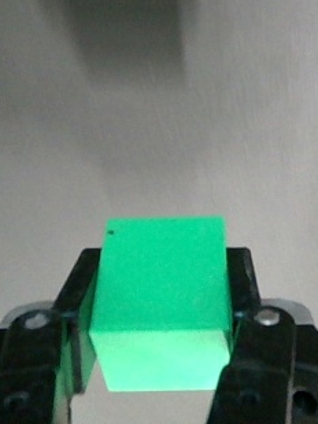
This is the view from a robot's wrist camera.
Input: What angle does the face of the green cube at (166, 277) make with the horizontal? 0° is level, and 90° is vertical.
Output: 88°
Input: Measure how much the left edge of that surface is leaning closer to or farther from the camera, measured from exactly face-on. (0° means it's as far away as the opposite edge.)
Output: farther from the camera by 5°
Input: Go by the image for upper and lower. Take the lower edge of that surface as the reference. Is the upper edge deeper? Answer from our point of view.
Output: yes
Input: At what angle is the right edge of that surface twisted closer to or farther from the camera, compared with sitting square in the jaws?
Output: 0°
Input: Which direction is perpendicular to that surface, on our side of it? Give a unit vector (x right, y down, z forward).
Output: [-0.08, -0.67, -0.74]
